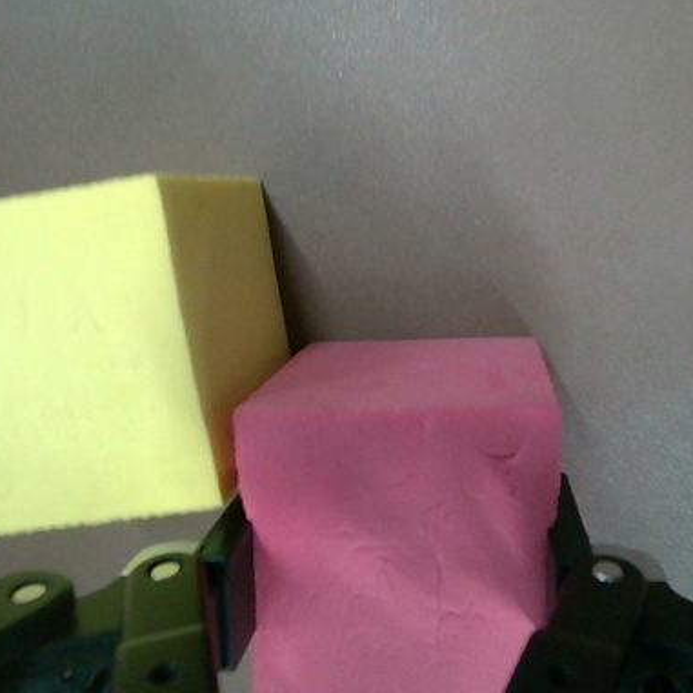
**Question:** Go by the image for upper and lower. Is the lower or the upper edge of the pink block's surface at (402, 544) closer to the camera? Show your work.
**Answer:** Normal (right, down, forward): x=-0.18, y=0.21, z=-0.96
Result: Upper

